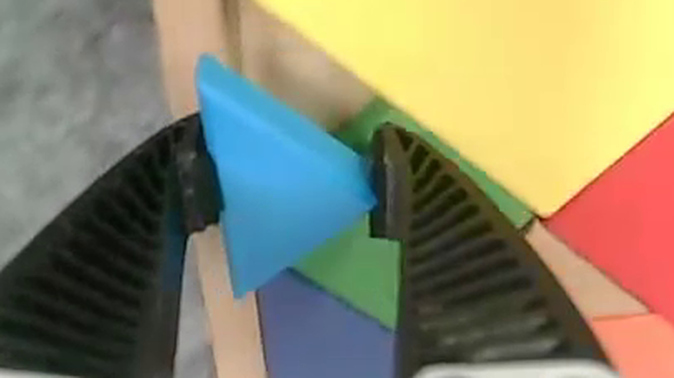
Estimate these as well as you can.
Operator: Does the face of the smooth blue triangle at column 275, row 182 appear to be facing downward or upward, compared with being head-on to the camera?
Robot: Down
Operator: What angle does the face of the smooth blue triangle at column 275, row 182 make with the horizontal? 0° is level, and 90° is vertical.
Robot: 7 degrees
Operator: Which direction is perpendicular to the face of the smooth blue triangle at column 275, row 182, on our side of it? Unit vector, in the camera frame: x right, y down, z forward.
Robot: x=-0.02, y=0.60, z=-0.80
